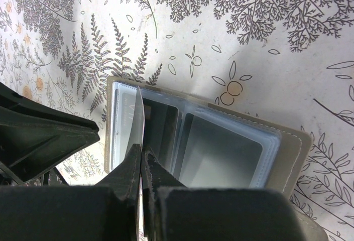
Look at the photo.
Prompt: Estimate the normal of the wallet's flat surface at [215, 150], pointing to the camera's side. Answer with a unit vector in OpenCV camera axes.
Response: x=-0.60, y=0.19, z=-0.78

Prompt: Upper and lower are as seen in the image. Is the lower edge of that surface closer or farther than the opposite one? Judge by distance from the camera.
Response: farther

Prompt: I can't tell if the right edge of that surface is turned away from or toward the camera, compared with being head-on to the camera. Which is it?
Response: toward

